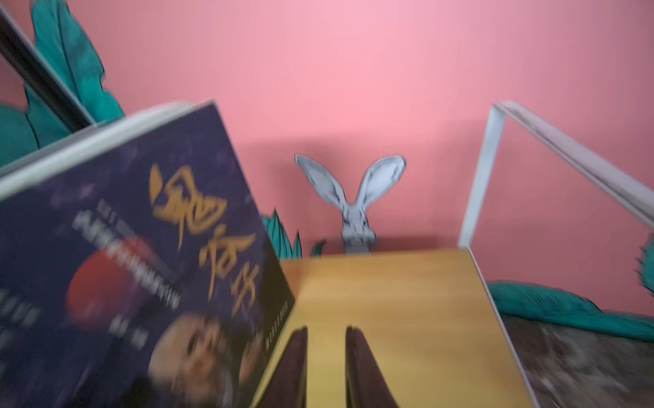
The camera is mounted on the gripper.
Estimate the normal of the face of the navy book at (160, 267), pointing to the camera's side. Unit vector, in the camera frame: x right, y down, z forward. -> (0.92, -0.01, -0.39)
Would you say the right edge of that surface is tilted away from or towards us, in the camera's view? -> Away
